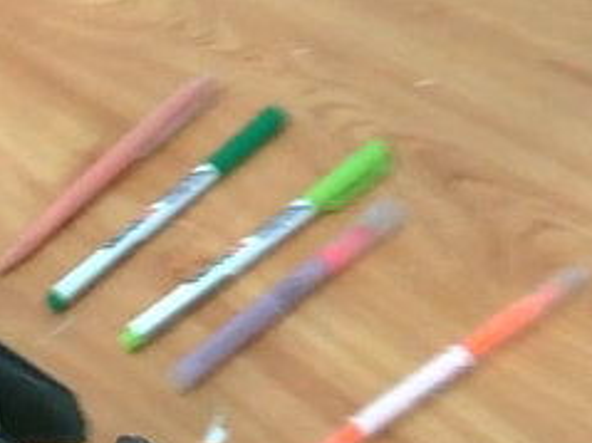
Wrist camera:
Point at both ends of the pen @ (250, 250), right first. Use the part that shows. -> (390, 150) and (120, 342)
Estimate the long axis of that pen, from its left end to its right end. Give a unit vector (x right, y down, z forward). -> [0.78, -0.57, 0.27]
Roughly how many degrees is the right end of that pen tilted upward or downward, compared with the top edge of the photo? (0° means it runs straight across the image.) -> 35° up.
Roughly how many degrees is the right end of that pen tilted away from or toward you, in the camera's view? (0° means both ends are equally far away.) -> 13° away.
